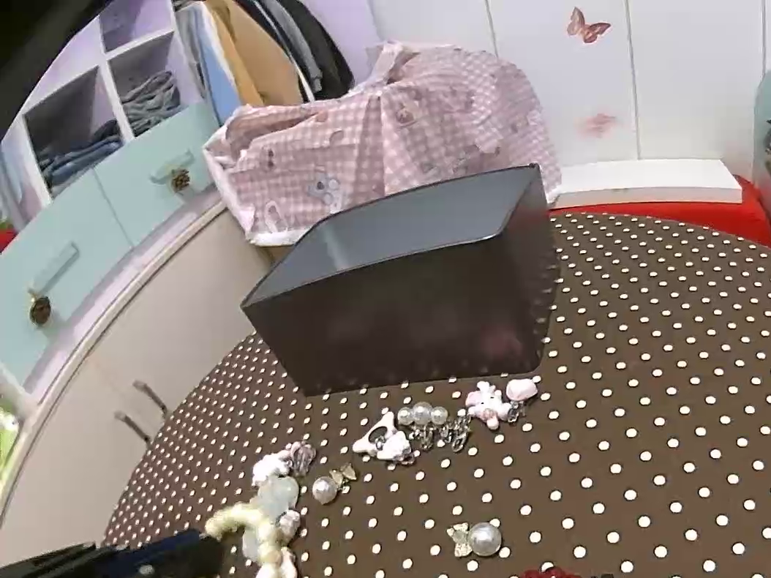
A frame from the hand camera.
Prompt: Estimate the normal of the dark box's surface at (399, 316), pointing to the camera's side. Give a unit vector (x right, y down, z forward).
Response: [-0.36, 0.56, -0.75]

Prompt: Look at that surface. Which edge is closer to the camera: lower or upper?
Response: upper

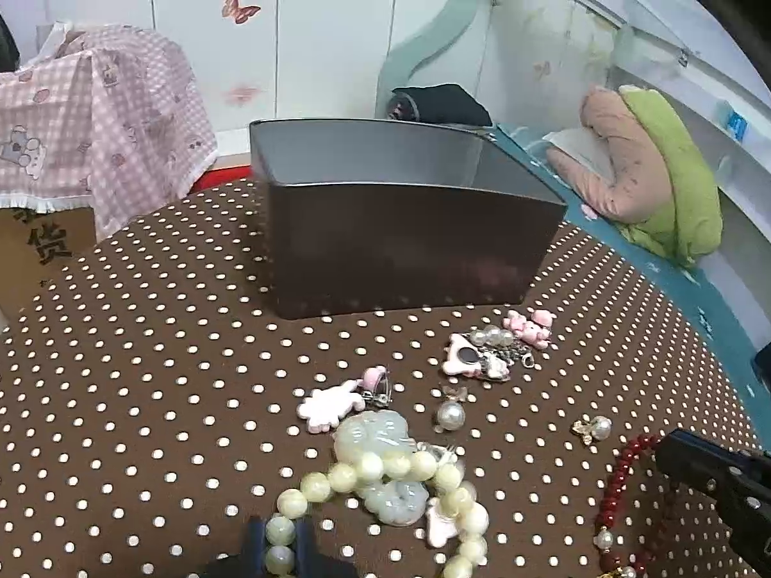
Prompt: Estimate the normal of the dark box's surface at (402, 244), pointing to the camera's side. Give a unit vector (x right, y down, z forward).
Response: [0.32, 0.65, -0.69]

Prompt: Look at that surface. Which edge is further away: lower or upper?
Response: lower

